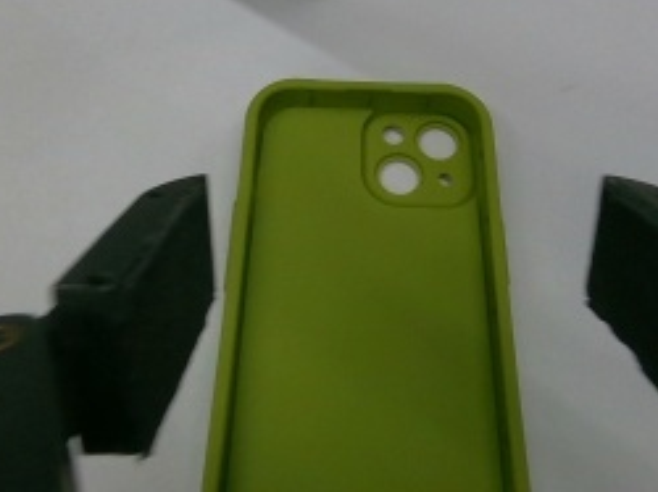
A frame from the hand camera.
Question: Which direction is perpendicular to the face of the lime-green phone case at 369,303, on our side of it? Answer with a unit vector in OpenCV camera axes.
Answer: [0.00, -0.33, -0.94]

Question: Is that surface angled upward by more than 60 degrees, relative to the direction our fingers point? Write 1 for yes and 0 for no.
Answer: 0

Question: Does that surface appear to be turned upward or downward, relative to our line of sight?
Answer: Up.

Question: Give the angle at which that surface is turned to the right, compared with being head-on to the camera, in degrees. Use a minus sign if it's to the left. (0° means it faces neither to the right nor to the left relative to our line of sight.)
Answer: 4

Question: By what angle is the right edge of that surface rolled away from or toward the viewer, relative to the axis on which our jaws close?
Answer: Away by 1 degree.

